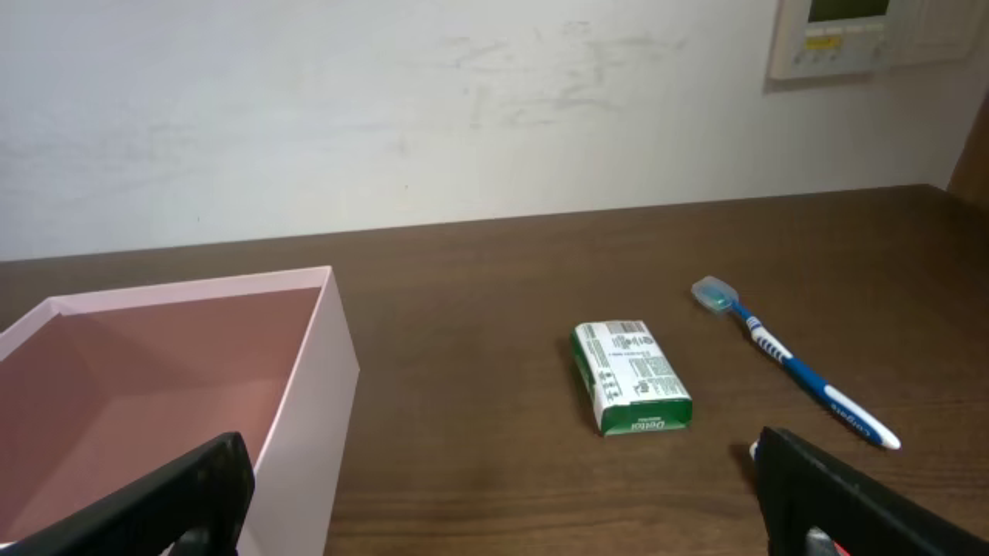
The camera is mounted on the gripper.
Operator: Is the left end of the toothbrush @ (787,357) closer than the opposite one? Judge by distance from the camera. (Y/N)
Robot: N
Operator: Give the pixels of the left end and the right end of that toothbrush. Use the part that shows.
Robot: (700,279) and (893,452)
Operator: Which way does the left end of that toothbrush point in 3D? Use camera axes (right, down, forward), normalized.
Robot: [-0.18, -0.48, 0.86]
